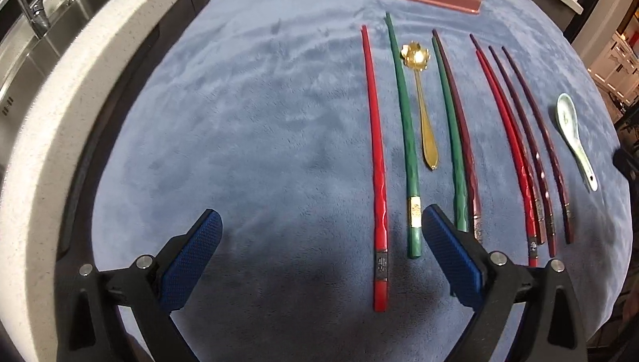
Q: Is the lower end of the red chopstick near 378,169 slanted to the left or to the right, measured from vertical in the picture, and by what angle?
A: 3 deg to the right
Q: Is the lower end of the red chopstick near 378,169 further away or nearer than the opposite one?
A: nearer
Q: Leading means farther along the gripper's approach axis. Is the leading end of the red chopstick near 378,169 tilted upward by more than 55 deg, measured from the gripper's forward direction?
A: no
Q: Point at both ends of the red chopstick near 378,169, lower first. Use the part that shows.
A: 380,312 and 363,25
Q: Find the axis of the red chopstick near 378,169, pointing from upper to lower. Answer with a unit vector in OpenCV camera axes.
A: x=-0.04, y=0.95, z=-0.30
